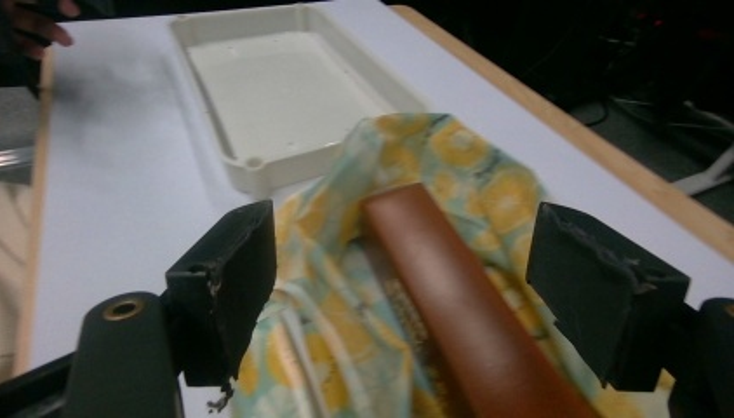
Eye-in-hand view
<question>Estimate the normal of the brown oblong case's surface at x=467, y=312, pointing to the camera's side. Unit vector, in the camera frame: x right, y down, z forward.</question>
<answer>(0.04, -0.66, -0.75)</answer>
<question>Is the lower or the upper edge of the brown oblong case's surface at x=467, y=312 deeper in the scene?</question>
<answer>the upper edge</answer>
